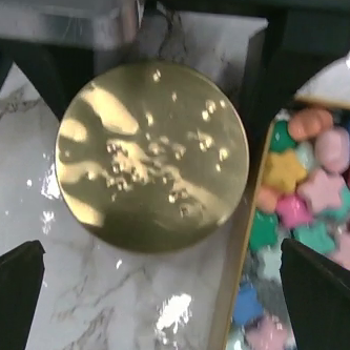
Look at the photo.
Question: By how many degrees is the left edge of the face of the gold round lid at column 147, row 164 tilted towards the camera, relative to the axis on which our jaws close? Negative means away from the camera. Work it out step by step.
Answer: Normal (right, down, forward): [-0.01, 0.03, -1.00]
Line between the fingertips: [1.00, -0.01, 0.00]
Result: -1

